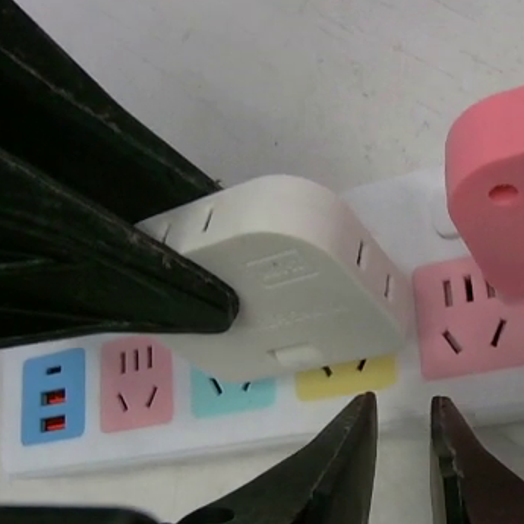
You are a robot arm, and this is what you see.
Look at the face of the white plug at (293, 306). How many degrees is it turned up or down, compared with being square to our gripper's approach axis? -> 9 degrees down
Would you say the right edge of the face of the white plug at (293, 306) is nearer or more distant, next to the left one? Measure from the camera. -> nearer
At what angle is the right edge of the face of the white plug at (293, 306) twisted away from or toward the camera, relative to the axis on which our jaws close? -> 1 degree away
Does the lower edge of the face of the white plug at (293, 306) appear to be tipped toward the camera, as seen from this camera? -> no
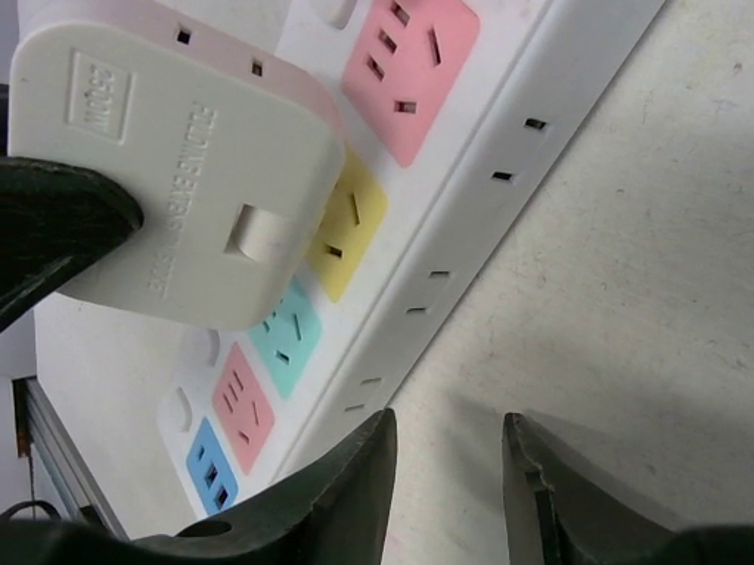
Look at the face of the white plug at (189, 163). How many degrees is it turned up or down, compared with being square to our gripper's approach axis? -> 1 degree up
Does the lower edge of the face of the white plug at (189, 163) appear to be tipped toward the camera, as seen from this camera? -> no
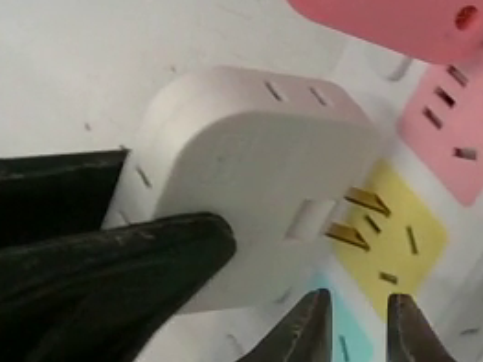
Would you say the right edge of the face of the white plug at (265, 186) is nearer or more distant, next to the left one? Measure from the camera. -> more distant
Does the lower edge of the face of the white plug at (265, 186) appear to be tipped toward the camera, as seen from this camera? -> no
